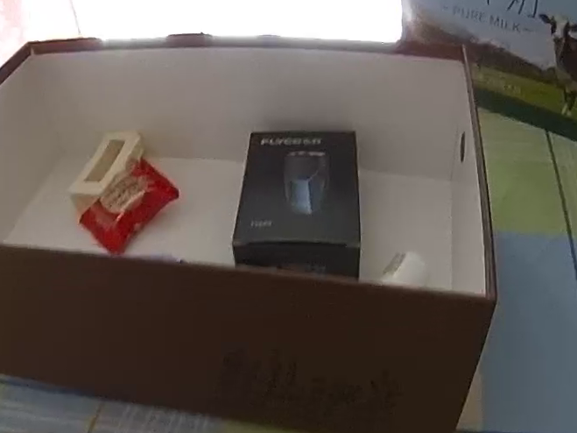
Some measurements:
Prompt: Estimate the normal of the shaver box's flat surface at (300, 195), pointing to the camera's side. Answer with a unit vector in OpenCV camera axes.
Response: x=-0.05, y=-0.77, z=-0.64

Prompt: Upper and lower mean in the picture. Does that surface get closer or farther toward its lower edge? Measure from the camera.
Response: closer

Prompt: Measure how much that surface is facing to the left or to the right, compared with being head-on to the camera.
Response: 3 deg left

